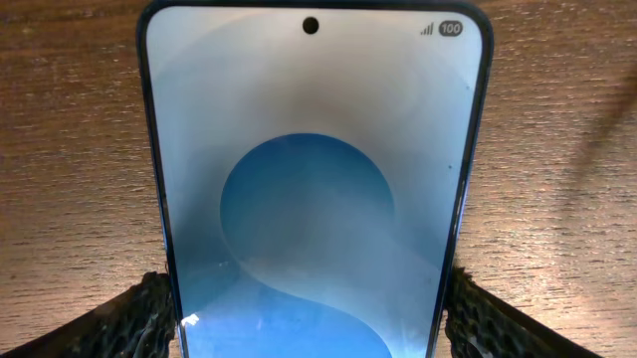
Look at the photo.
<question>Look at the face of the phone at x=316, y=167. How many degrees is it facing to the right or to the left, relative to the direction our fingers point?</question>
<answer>2° to the left.</answer>
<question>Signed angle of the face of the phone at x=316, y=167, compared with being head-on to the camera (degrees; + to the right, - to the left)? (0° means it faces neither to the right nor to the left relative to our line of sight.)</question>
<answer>-3</answer>
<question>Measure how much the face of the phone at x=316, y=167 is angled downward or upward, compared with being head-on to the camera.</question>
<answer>16° downward.</answer>
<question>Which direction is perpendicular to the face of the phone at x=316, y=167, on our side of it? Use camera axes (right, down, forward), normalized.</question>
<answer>[-0.04, 0.31, -0.95]</answer>
